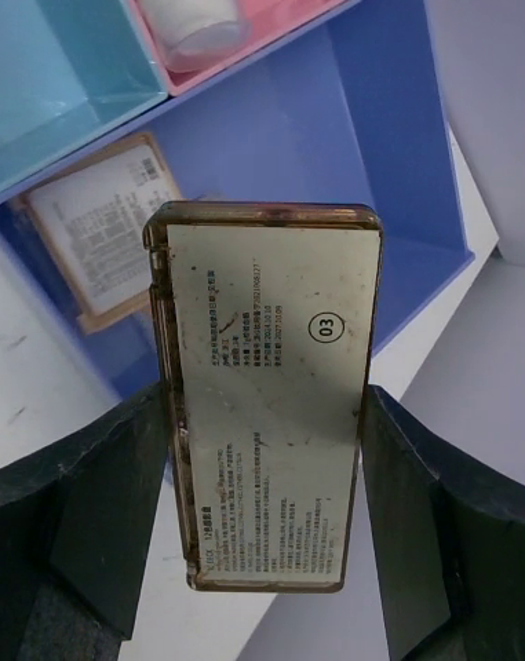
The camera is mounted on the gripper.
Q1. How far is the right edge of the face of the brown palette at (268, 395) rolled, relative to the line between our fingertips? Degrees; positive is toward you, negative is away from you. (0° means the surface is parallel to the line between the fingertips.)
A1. -1

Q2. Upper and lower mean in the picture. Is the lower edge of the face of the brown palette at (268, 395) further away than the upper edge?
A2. Yes.

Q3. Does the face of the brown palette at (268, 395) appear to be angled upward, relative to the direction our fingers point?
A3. Yes.

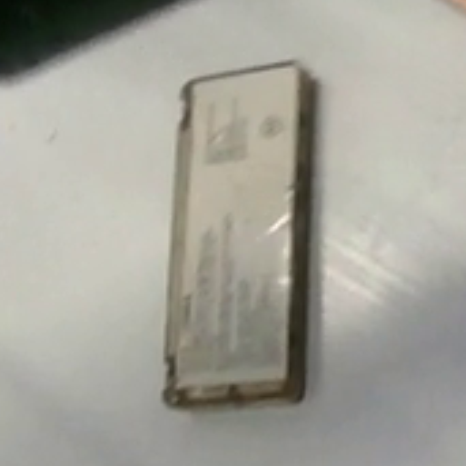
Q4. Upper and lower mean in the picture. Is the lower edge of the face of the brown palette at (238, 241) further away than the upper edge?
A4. No.

